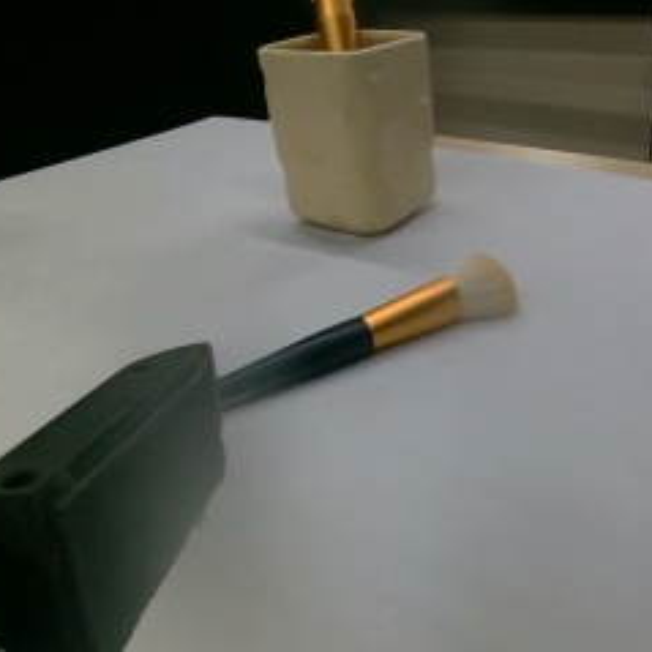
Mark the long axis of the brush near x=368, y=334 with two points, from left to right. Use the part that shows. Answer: x=216, y=394 and x=511, y=277
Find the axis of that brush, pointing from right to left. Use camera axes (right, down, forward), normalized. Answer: (-0.92, 0.36, -0.19)
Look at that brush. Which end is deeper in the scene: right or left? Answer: Right.
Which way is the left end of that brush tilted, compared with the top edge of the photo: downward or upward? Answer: Down.
